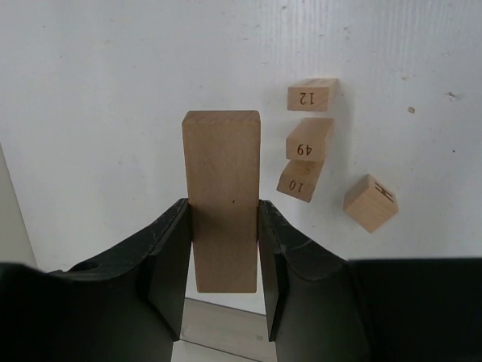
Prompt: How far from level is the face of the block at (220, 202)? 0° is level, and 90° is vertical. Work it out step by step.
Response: Normal (right, down, forward): [-0.04, 0.46, -0.89]
Up: [-0.34, 0.35, -0.87]
Result: 18°

